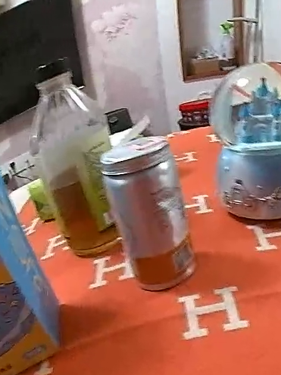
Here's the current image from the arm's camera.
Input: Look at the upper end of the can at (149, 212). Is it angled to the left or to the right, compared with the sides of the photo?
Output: left
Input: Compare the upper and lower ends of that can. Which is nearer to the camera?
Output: upper
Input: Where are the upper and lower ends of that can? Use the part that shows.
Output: (131, 137) and (171, 288)
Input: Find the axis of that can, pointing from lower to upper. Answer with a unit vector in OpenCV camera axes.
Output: (-0.27, -0.92, -0.30)
